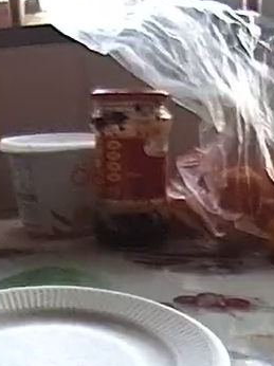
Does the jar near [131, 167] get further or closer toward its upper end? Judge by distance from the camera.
Closer

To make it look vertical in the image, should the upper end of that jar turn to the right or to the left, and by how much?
0°

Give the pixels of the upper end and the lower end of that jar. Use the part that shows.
[131, 88] and [132, 247]

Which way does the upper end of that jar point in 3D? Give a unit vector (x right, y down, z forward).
x=0.00, y=-0.99, z=-0.16

